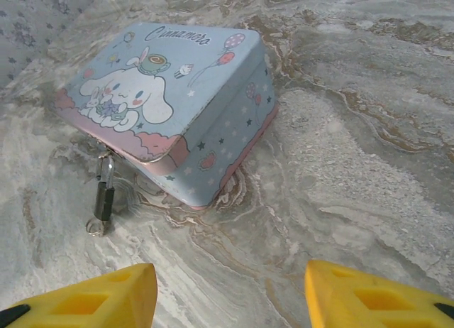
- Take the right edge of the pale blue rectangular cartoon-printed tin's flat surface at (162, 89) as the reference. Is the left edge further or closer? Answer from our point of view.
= further
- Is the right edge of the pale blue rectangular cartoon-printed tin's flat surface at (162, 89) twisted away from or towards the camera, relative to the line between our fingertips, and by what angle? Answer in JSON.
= {"direction": "towards", "degrees": 19}
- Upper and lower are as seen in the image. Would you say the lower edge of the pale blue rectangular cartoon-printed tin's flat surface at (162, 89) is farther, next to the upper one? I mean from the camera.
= no
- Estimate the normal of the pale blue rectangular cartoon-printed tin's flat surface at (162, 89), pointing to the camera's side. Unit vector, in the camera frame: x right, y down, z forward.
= x=-0.35, y=-0.53, z=-0.77
